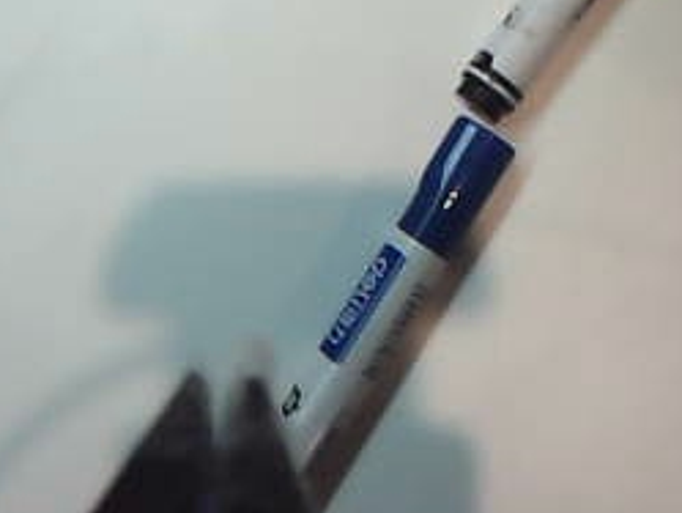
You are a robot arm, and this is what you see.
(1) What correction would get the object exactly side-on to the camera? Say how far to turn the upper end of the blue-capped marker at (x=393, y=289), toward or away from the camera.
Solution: Turn it away from the camera by 1 deg
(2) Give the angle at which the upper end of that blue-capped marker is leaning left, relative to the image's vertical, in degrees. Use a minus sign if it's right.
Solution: -31
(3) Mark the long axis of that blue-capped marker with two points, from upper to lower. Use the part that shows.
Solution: (x=489, y=129) and (x=291, y=462)
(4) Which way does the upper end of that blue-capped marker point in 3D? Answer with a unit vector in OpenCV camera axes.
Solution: (0.54, -0.84, -0.02)
